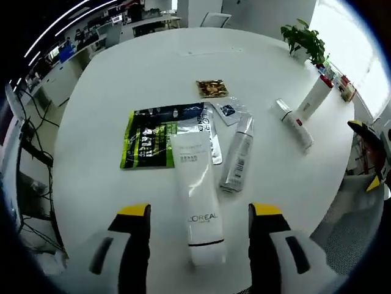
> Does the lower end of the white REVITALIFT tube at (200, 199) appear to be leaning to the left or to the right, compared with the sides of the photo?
To the right.
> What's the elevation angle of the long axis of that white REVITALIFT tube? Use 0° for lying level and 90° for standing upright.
6°.
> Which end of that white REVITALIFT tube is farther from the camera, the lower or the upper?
The upper end.
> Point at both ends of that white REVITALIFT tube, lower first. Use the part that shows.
(211, 264) and (189, 132)
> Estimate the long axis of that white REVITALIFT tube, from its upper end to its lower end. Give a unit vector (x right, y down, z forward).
[0.14, 0.83, -0.54]
